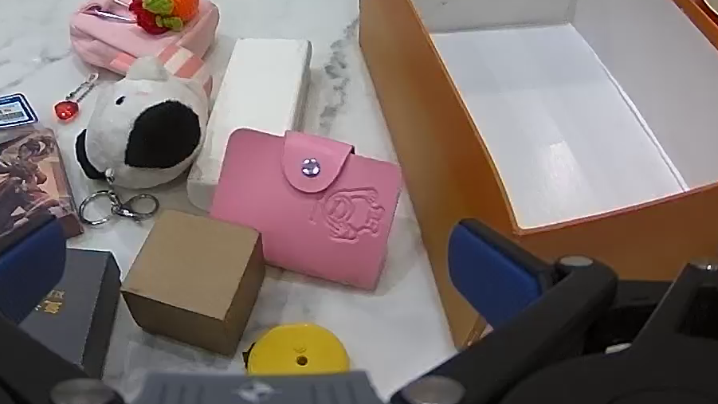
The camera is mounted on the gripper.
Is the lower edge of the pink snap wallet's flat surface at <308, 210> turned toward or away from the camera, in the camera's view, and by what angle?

5 deg away

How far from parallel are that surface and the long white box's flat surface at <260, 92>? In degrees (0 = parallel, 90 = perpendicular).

42 deg

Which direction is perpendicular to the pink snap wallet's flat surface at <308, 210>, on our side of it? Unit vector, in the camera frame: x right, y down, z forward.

(-0.03, 0.07, -1.00)

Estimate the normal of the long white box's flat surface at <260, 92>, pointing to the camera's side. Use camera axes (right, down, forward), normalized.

(0.04, -0.61, -0.79)

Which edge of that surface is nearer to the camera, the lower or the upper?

Lower

